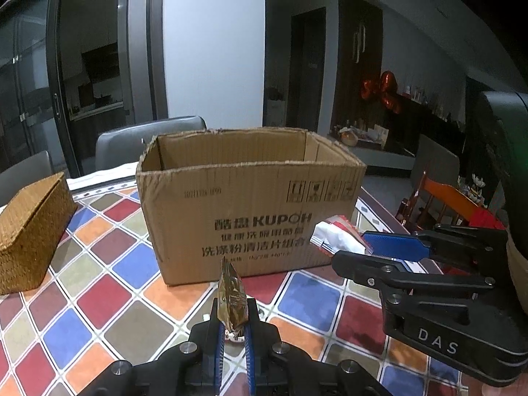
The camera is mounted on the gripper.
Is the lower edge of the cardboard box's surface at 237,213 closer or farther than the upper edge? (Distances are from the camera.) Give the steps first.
Normal (right, down, forward): x=0.26, y=0.51, z=-0.82
Result: farther
